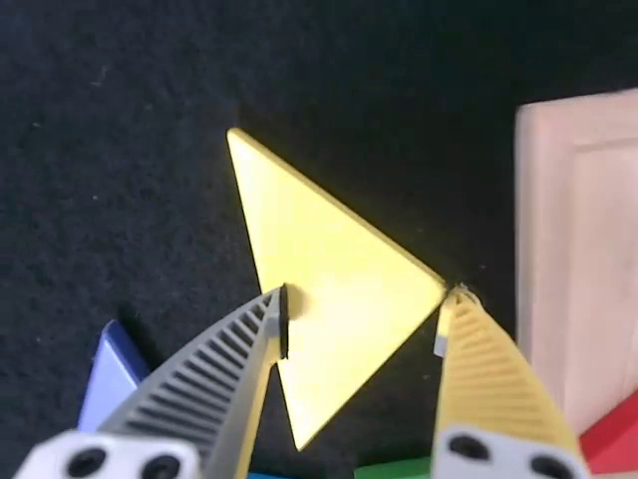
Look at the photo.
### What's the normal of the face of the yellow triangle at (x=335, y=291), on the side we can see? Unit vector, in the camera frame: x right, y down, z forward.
[-0.14, 0.36, -0.92]

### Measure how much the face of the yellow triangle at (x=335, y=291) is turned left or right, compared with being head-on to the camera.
left by 7 degrees

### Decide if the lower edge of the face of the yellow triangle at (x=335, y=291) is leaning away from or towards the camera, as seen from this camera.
away

